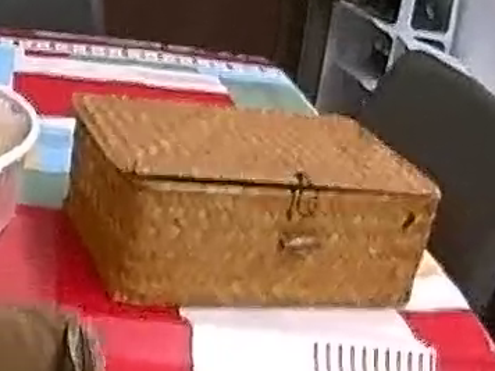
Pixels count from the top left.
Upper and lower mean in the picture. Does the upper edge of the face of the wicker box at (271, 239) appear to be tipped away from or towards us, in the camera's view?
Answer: Towards us.
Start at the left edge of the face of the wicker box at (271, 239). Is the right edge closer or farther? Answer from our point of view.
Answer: Farther.
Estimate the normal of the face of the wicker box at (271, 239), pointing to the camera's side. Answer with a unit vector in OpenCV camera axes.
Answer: (0.39, 0.38, -0.84)
